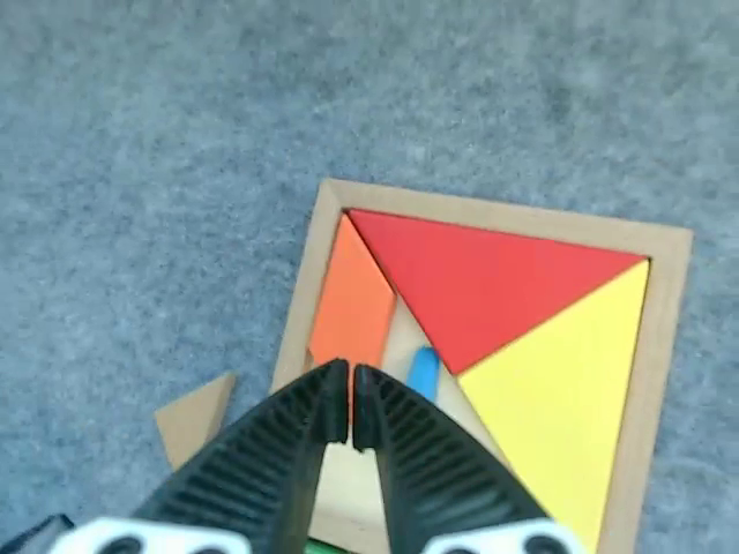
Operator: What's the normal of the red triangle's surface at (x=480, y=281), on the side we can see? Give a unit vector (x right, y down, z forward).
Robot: (-0.28, -0.17, -0.94)
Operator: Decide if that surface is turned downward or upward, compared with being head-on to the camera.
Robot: Up.
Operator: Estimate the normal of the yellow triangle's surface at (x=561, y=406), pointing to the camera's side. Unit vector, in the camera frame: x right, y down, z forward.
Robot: (-0.26, -0.14, -0.95)
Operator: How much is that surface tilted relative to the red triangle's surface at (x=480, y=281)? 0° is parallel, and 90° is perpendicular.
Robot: 2°.
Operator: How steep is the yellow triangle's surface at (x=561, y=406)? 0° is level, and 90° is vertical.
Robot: 2°.
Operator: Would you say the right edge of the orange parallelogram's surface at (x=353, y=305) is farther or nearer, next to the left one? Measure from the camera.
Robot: Nearer.
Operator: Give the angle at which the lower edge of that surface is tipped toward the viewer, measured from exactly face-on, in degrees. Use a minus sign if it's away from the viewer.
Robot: 6
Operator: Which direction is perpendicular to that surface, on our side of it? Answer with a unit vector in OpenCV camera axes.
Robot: (-0.29, -0.15, -0.95)
